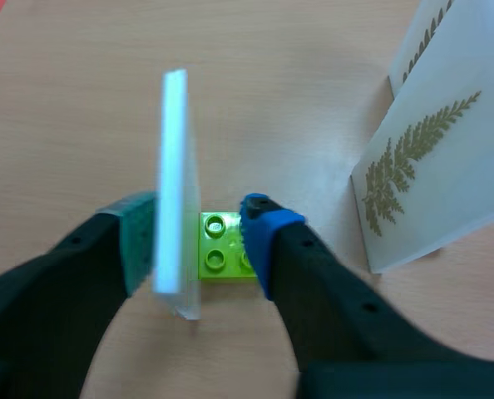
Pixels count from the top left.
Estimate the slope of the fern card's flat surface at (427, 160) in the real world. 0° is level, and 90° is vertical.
88°
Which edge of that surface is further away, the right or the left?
the left edge
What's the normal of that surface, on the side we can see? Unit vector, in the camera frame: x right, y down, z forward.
(-0.99, 0.11, 0.00)
